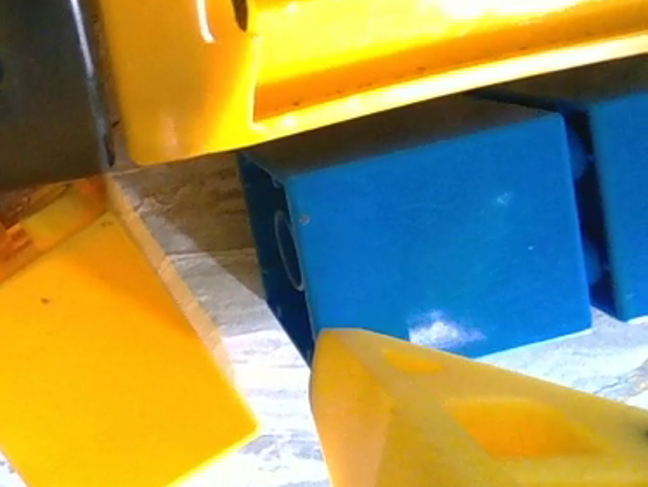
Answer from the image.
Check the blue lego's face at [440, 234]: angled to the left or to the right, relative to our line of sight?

right

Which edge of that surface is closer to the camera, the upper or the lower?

upper

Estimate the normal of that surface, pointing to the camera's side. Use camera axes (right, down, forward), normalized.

(0.31, 0.28, -0.91)

